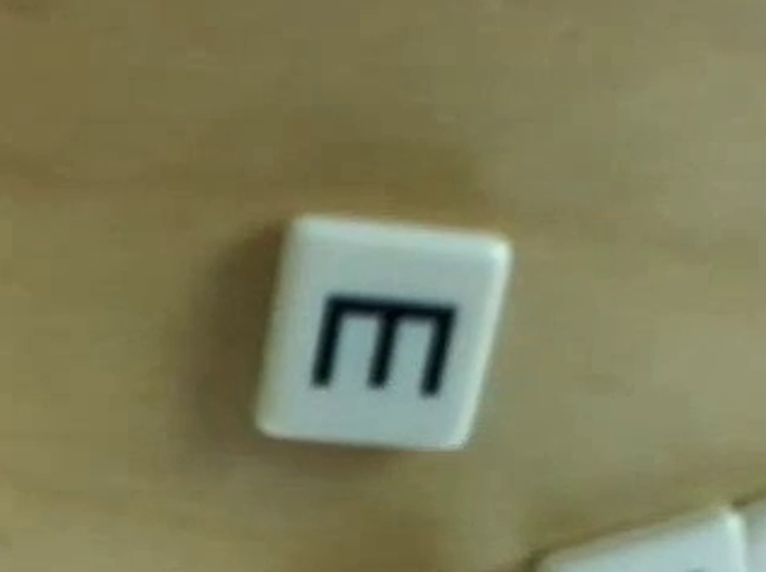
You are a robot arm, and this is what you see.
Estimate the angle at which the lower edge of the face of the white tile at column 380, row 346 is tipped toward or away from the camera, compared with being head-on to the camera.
21° away from the camera

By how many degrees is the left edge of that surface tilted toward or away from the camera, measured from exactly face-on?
12° toward the camera

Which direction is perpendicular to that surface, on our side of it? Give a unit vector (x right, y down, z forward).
(0.20, 0.33, -0.92)

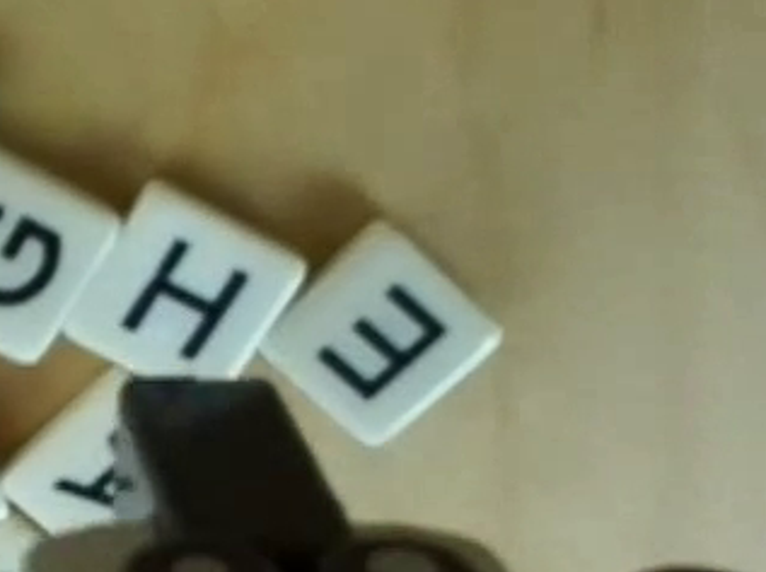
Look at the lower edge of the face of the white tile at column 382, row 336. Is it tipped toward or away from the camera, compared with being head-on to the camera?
away from the camera

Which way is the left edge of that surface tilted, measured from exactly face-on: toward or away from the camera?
toward the camera

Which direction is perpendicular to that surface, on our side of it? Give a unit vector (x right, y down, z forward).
(0.22, 0.37, -0.90)

